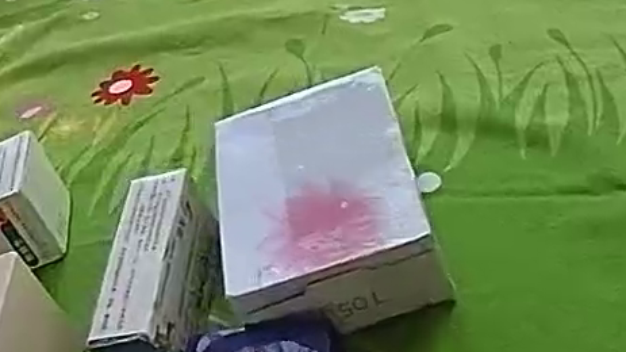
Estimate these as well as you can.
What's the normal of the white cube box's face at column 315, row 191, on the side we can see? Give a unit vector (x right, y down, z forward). [-0.28, -0.70, -0.66]
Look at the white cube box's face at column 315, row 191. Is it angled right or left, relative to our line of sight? left
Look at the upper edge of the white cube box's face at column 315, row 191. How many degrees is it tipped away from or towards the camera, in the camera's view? 45° away from the camera
